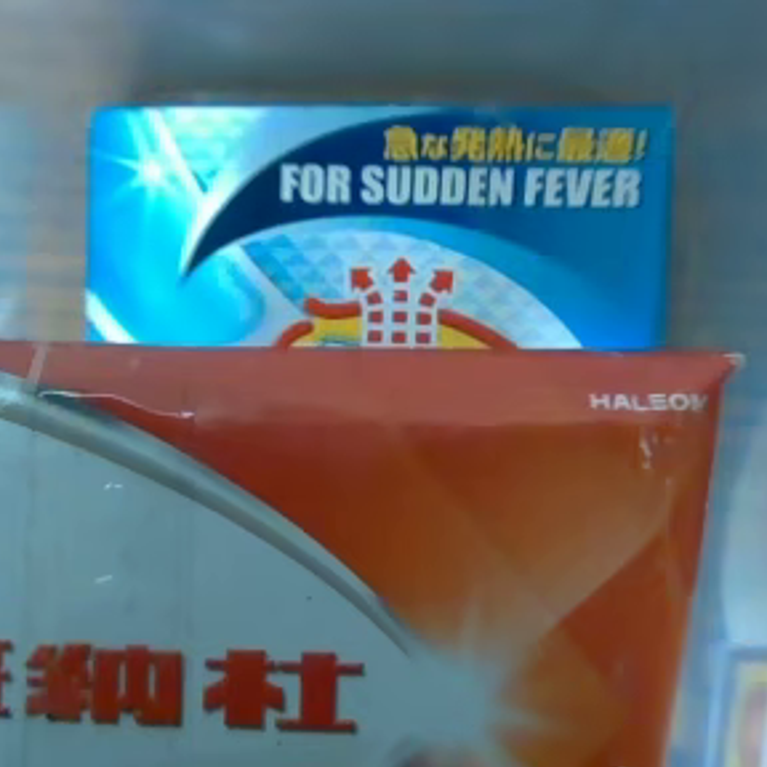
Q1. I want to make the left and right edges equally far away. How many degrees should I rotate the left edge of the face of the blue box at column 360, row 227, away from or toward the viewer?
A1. turn it away from the viewer by 2 deg

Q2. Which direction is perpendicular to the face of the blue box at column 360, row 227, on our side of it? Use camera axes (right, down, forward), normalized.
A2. [0.06, -0.02, -1.00]

